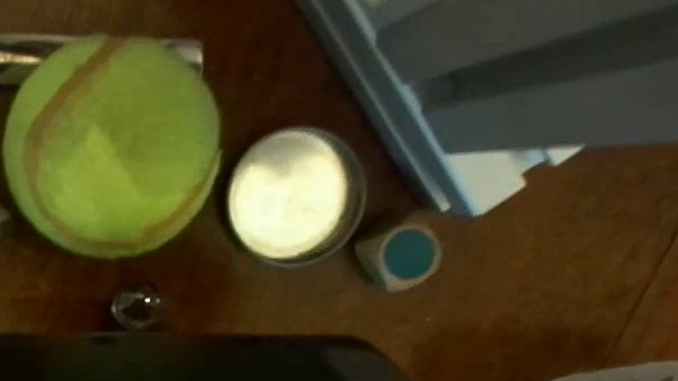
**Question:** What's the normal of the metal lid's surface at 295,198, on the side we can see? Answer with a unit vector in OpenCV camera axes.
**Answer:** (0.26, 0.05, -0.96)

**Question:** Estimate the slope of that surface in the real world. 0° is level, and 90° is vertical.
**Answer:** 2°

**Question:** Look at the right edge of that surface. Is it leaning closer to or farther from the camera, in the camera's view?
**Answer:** farther

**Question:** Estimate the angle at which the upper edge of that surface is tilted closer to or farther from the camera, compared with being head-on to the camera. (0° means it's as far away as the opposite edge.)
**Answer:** closer by 3°

